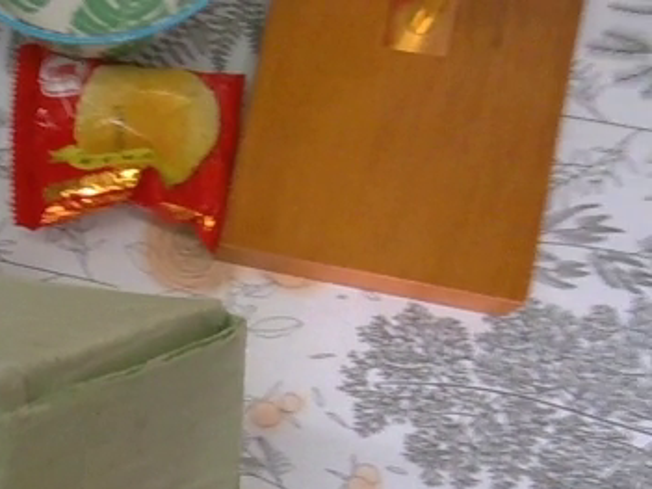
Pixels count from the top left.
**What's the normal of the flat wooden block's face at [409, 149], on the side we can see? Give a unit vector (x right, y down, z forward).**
[0.24, -0.33, -0.91]

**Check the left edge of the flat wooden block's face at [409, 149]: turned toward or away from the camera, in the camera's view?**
Toward the camera

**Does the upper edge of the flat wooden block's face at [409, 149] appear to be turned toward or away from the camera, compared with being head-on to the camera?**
Away from the camera

